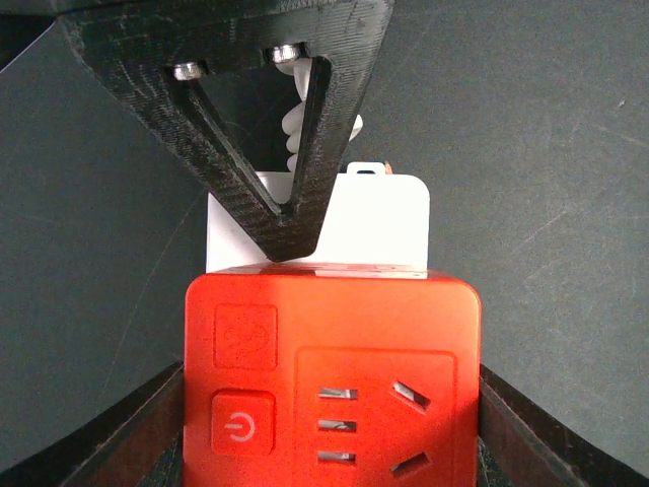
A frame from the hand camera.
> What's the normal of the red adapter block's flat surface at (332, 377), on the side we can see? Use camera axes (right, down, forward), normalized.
[-0.08, -0.03, -1.00]
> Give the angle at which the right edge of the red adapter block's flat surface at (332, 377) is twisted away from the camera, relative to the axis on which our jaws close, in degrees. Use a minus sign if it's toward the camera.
-4
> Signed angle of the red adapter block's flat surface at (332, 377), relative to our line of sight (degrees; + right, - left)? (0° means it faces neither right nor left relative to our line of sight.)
-4
